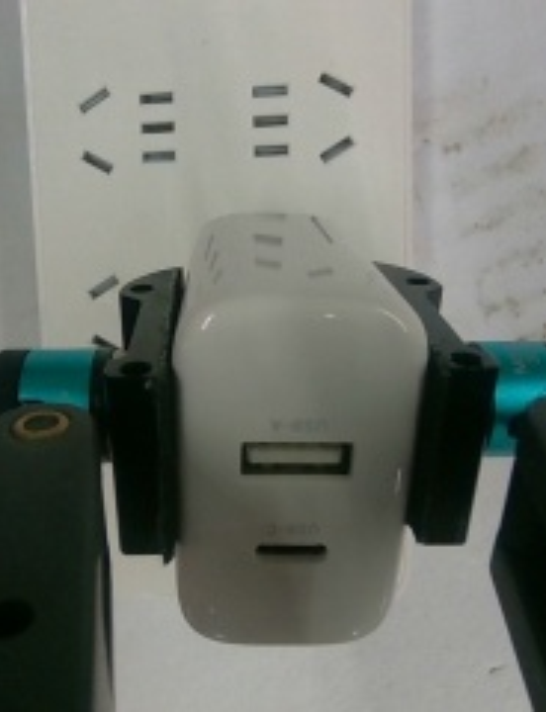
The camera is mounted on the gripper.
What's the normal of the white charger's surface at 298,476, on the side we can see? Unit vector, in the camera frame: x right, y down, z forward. (0.07, 0.33, -0.94)
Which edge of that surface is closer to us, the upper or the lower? the upper edge
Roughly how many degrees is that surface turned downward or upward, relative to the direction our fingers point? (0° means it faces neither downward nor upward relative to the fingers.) downward by 1°
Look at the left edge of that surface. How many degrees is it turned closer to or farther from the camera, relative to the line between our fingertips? farther from the camera by 1°
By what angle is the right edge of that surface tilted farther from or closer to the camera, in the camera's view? farther from the camera by 7°
